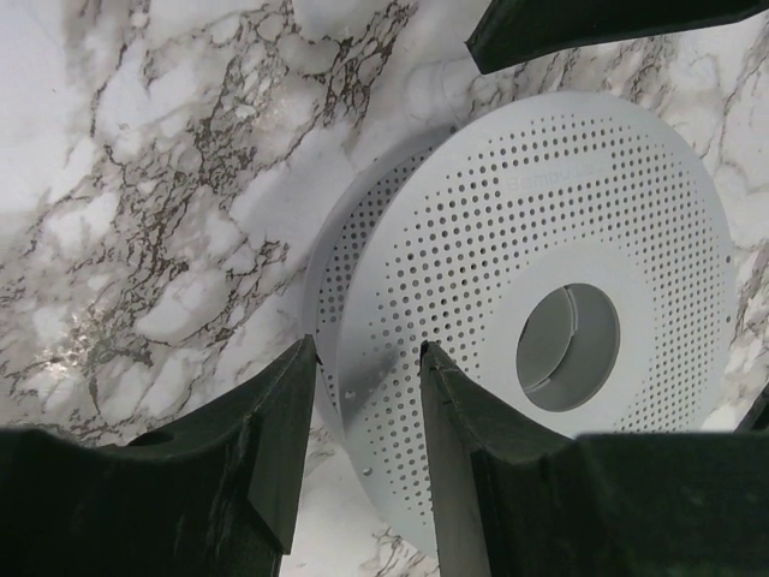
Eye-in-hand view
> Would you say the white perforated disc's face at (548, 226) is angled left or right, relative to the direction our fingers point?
right
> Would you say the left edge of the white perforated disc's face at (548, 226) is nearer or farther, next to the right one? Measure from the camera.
nearer
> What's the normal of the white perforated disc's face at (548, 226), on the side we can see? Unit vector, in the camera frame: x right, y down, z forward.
[0.34, 0.14, -0.93]
